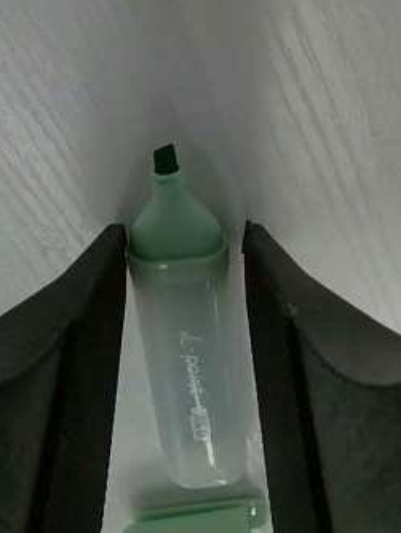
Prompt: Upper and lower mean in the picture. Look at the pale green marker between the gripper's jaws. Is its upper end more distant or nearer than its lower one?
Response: nearer

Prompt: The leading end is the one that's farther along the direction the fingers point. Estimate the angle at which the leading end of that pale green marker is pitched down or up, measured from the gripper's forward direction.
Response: 60 degrees up

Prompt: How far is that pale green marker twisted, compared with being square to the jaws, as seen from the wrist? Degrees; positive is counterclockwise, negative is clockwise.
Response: 6

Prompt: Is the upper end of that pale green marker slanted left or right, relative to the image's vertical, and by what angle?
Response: 7 degrees left

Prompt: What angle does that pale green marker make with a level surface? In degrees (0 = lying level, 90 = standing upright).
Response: 6 degrees

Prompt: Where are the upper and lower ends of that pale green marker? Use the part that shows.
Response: (164,146) and (205,488)

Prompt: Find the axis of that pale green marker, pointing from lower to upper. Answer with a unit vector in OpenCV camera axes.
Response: (-0.09, -0.86, -0.50)

